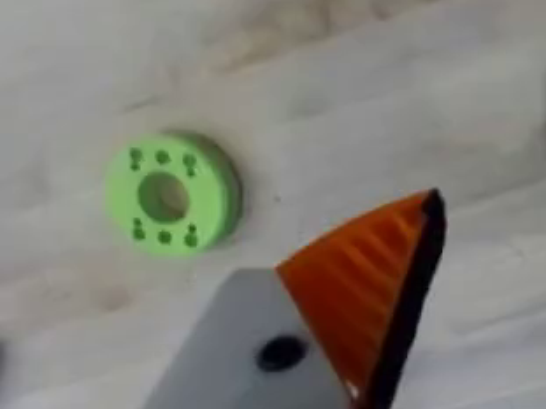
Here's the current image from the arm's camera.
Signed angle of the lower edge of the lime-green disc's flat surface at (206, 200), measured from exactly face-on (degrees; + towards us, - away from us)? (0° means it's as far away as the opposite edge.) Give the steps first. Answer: Normal (right, down, forward): (-0.49, 0.22, -0.84)
Result: -15
